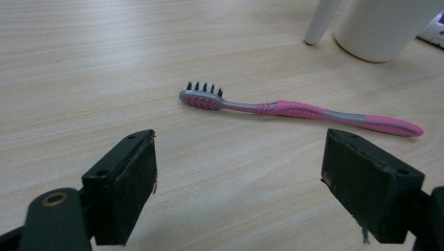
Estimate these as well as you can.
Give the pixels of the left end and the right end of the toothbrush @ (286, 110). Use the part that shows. (179, 96) and (423, 128)
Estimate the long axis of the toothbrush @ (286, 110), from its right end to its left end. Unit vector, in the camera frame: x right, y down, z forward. x=-0.99, y=-0.12, z=-0.09
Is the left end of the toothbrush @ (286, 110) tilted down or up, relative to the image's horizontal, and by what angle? 8 deg up.
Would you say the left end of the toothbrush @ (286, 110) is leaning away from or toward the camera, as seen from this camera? Toward the camera.
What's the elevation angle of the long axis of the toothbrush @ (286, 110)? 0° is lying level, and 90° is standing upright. 0 deg.
